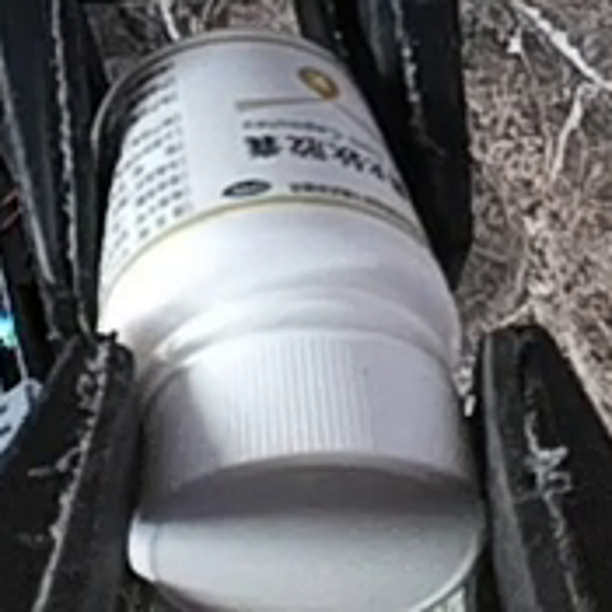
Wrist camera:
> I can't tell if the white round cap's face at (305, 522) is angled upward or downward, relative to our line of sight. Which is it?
Downward.
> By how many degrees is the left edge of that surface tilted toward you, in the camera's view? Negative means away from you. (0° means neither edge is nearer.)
3
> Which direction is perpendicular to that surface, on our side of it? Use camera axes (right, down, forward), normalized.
(0.04, 0.50, -0.86)
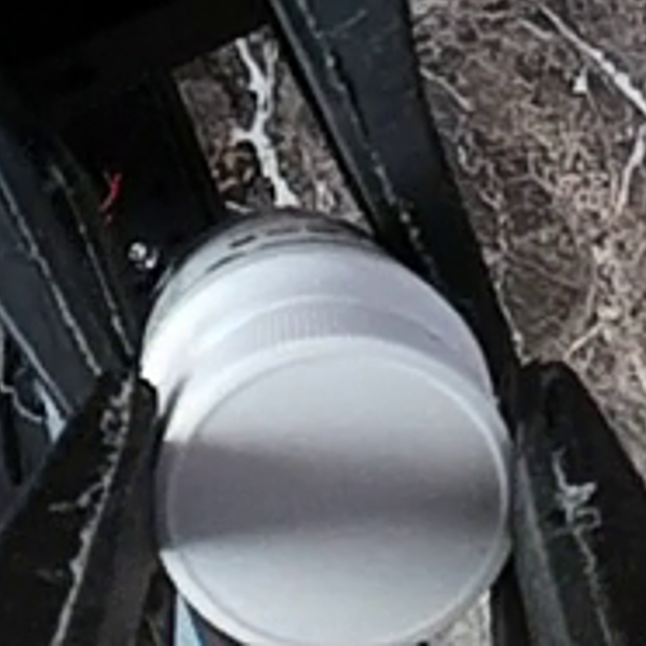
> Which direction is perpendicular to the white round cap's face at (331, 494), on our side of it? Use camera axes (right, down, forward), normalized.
(0.06, 0.22, -0.97)
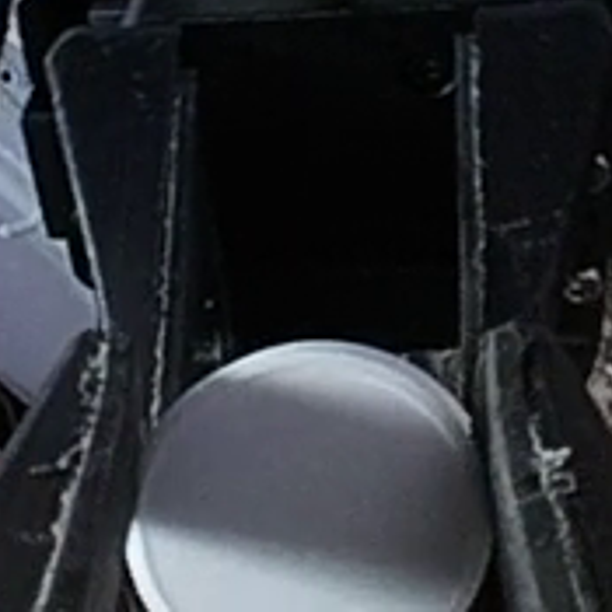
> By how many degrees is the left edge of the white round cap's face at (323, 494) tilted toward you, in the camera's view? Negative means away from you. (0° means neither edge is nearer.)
-2
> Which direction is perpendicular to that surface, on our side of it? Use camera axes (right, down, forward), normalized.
(-0.05, -0.11, -0.99)
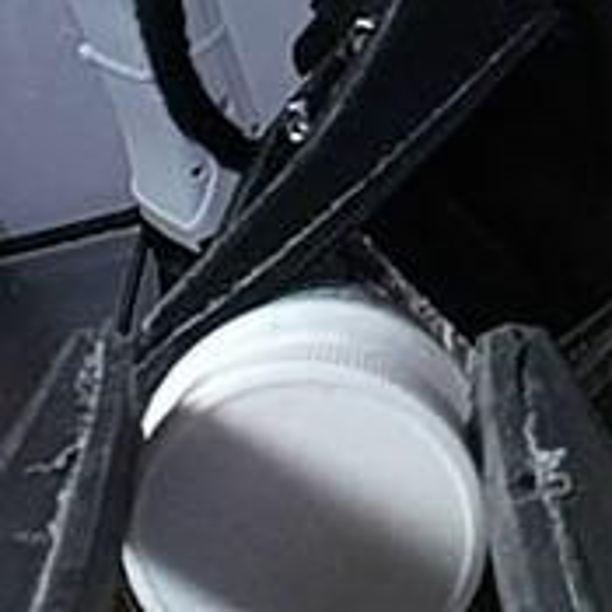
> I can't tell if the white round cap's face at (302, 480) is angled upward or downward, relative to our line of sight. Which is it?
Downward.
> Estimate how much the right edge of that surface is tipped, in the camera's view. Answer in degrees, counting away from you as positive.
-4
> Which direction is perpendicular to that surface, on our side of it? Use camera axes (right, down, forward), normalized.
(-0.07, 0.17, -0.98)
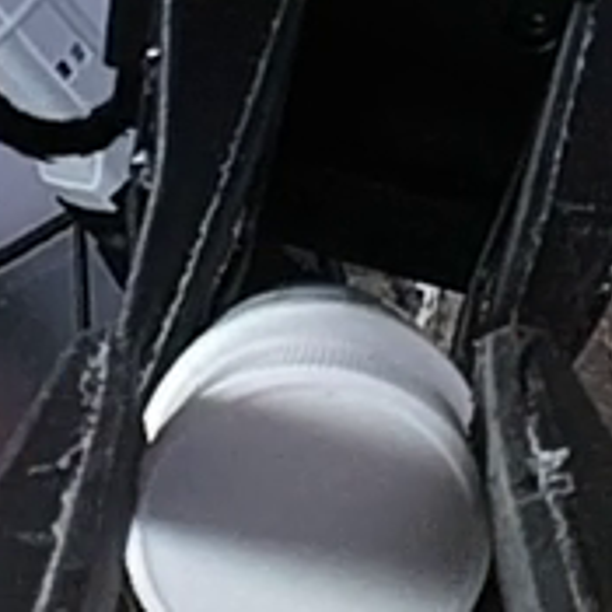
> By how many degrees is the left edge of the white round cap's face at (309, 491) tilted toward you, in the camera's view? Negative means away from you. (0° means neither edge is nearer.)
0
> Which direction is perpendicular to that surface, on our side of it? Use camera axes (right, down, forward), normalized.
(-0.01, 0.08, -1.00)
